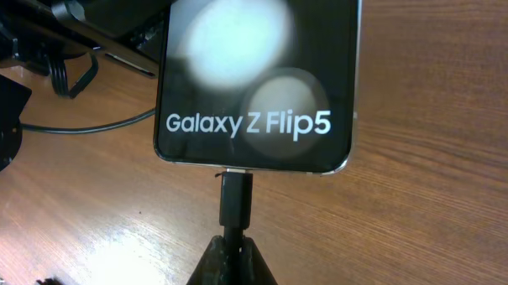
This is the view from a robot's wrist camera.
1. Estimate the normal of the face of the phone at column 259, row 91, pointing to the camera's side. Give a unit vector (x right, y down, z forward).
x=-0.30, y=-0.11, z=-0.95
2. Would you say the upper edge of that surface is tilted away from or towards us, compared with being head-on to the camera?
Away
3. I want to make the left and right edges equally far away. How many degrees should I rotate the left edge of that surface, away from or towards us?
Turn it towards us by 17°
